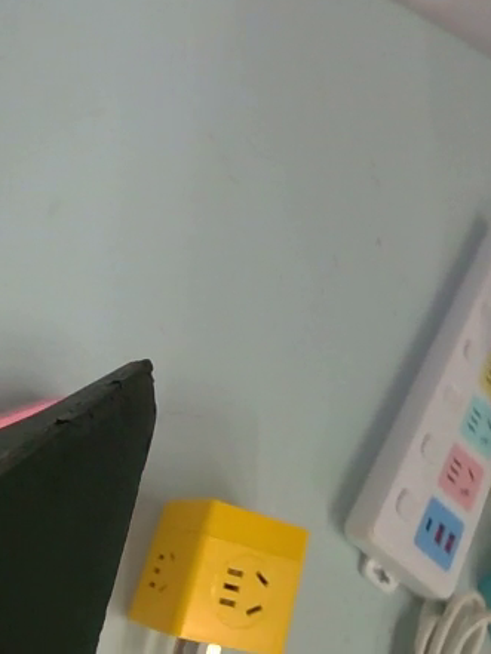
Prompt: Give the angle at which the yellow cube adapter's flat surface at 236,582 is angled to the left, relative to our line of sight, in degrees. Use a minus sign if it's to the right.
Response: -28

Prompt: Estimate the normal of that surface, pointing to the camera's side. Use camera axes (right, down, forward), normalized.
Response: x=0.47, y=-0.23, z=-0.85

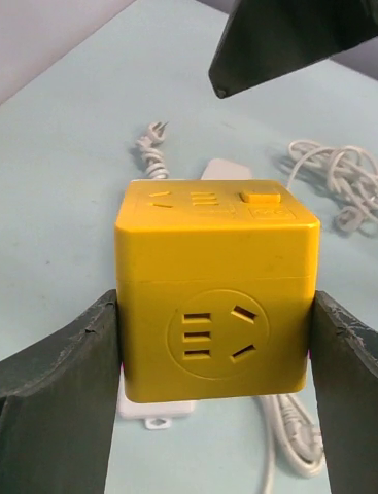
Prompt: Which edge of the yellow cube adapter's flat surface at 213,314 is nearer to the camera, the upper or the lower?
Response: Upper

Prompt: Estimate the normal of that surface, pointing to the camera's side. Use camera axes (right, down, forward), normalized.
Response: x=0.05, y=0.33, z=-0.94

